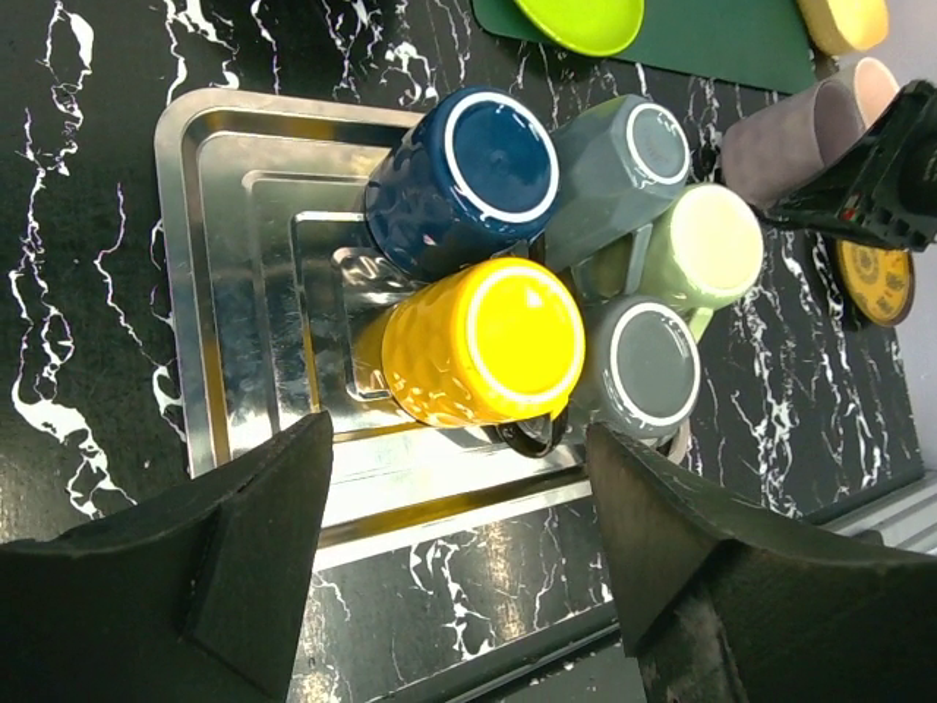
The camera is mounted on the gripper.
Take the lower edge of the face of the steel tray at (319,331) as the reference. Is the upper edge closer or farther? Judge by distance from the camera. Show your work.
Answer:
Normal (right, down, forward): [0.49, -0.14, -0.86]
Result: farther
